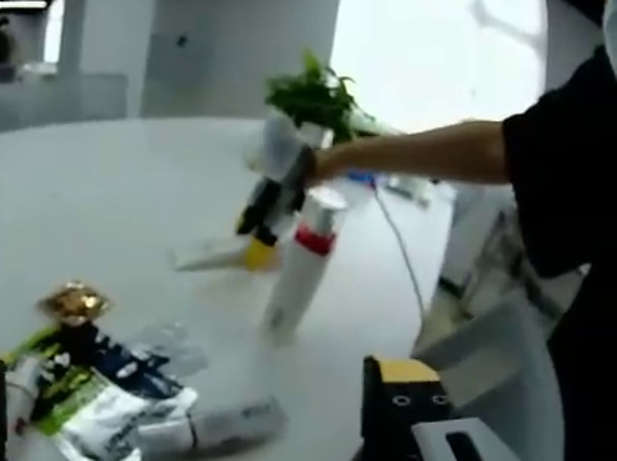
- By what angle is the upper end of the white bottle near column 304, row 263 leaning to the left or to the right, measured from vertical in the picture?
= right by 22°
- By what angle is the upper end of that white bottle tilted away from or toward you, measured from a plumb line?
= away by 5°
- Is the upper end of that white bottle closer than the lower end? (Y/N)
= Y
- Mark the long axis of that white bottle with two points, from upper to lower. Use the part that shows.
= column 331, row 189 and column 272, row 335
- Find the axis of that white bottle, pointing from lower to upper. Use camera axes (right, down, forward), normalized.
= [0.33, -0.88, -0.34]
